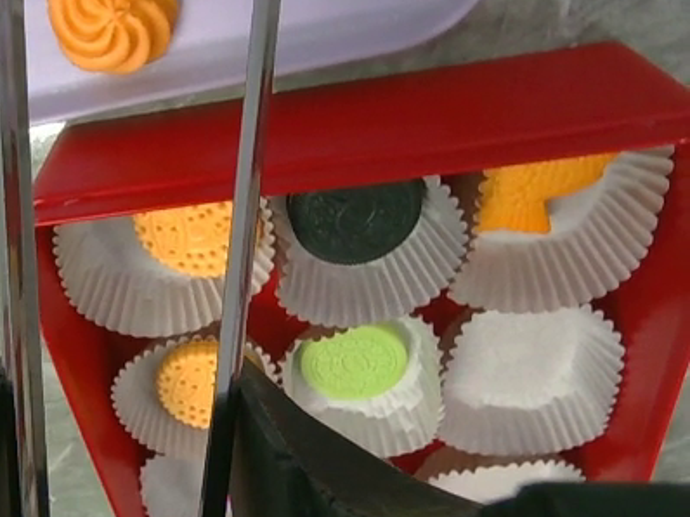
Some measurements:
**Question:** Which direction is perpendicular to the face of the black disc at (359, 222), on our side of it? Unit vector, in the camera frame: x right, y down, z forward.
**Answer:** x=0.18, y=0.60, z=-0.78

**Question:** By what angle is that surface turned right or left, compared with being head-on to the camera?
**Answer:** 14 deg right.

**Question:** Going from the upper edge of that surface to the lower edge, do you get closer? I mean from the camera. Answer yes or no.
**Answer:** No.

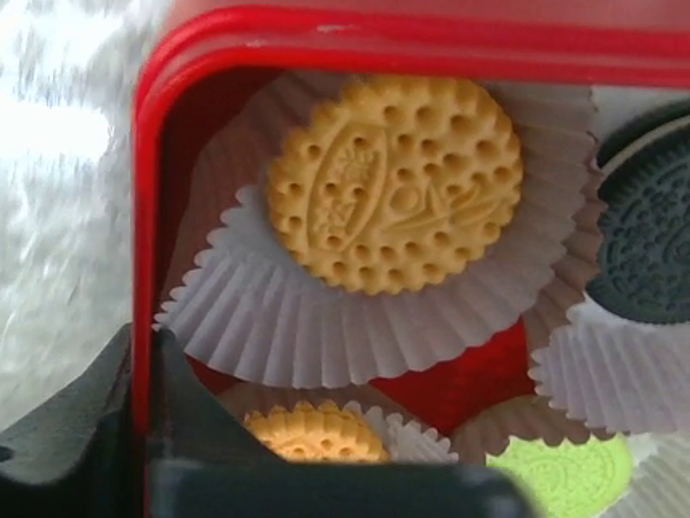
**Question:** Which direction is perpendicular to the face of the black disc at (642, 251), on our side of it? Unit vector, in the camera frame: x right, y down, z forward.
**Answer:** x=0.13, y=0.52, z=-0.84

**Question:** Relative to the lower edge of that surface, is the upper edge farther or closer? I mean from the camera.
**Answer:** Closer.

